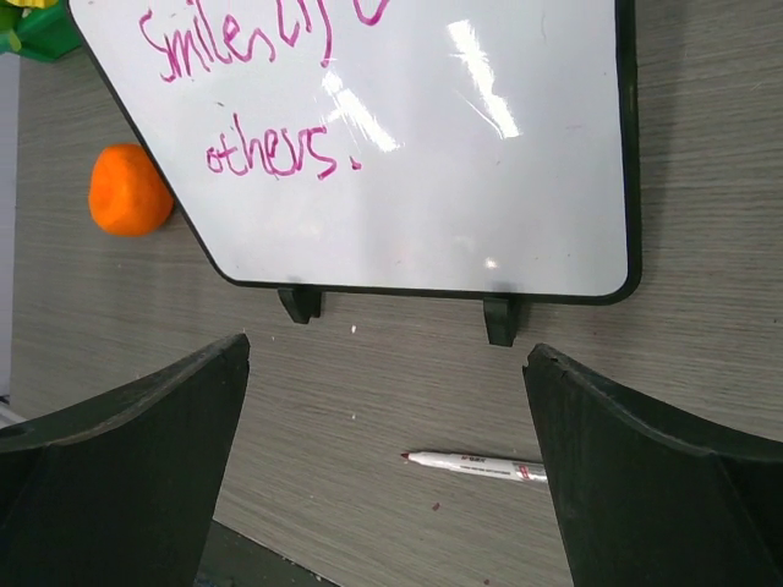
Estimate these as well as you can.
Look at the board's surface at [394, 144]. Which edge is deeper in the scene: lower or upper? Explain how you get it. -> Normal (right, down, forward): x=-0.45, y=0.60, z=-0.65
Result: Lower
